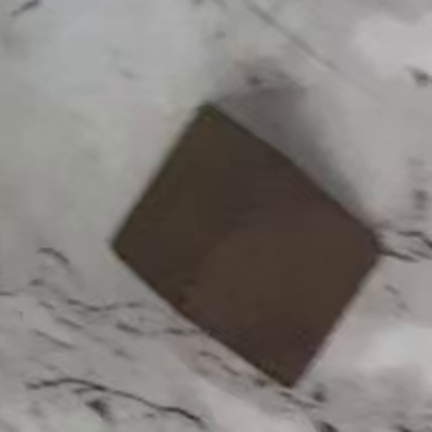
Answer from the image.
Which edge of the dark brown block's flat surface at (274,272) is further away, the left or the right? Right.
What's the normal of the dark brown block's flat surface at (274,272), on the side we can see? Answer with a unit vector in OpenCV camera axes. [0.43, 0.33, -0.84]
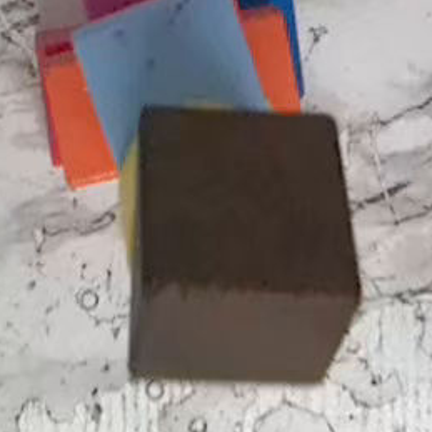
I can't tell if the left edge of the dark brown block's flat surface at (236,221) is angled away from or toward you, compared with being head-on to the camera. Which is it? Toward.
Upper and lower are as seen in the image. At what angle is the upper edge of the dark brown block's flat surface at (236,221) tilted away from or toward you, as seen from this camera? 28 degrees away.
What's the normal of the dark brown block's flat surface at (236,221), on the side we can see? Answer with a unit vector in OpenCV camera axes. [0.15, -0.47, -0.87]
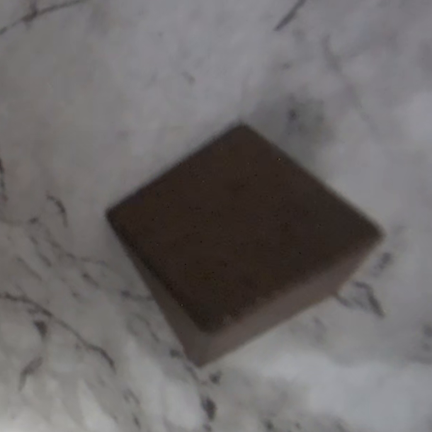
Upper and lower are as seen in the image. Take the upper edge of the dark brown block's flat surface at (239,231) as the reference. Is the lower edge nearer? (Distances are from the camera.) Yes.
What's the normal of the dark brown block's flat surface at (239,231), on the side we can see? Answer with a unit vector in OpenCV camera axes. [0.08, -0.42, -0.91]
